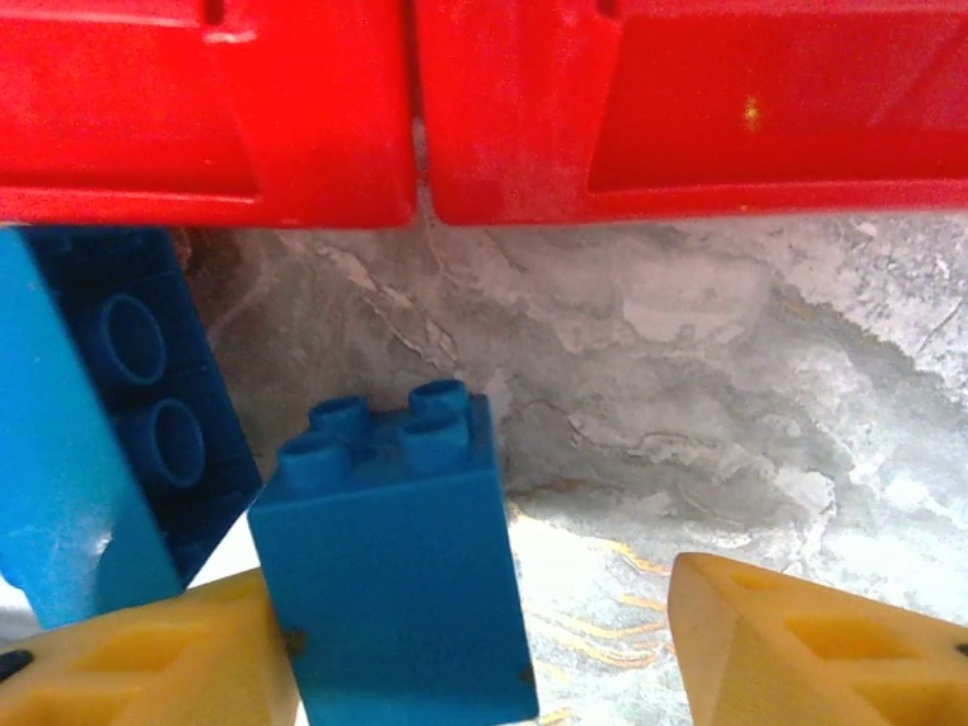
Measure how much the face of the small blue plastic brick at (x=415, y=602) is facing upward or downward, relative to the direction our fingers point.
11 degrees upward.

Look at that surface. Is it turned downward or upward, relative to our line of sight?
Downward.

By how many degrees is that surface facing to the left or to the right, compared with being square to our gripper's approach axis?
2 degrees to the right.

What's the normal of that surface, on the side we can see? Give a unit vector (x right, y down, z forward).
(0.03, 0.25, -0.97)

